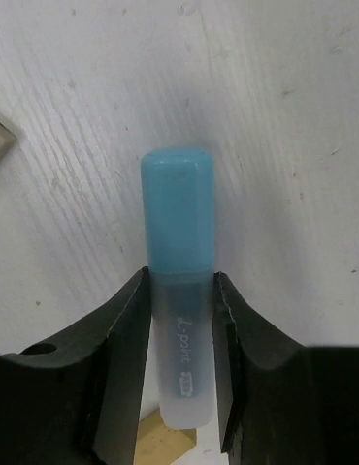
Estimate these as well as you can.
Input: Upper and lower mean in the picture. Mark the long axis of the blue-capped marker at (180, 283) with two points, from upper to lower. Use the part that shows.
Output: (175, 149) and (186, 429)
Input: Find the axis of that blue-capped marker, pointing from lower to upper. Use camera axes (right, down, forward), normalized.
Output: [-0.04, -0.95, -0.32]
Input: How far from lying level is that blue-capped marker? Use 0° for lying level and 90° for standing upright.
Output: 1°
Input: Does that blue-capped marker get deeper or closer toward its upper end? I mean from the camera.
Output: Closer
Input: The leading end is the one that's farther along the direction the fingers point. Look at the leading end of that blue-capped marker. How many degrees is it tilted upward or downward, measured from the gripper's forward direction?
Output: Upward by 59°
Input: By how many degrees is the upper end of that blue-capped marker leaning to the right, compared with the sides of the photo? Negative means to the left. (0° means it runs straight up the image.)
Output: -2
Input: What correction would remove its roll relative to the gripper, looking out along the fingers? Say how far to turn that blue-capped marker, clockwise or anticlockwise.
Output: Turn it clockwise by 2°
